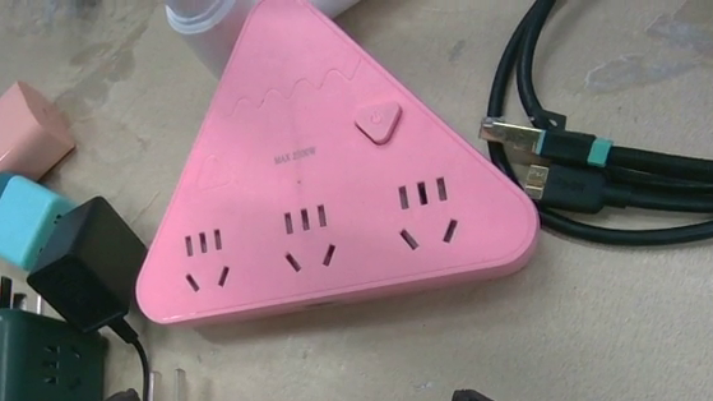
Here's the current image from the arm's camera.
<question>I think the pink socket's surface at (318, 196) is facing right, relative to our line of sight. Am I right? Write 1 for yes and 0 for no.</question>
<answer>0</answer>
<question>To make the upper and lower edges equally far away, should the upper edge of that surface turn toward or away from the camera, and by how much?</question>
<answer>turn it toward the camera by 13 deg</answer>
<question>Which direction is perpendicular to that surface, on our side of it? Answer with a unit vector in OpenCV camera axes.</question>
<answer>x=-0.25, y=-0.20, z=-0.95</answer>
